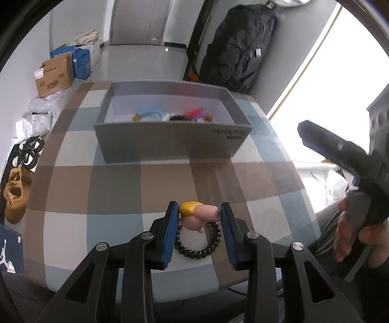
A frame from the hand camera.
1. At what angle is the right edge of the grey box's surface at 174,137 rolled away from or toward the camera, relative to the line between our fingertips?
Away from the camera by 14 degrees.
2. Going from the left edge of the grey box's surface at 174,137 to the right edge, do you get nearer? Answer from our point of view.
No.
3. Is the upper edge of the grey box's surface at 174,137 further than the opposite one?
No.
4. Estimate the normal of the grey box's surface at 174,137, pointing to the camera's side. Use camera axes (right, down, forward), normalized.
(0.23, 0.81, -0.54)
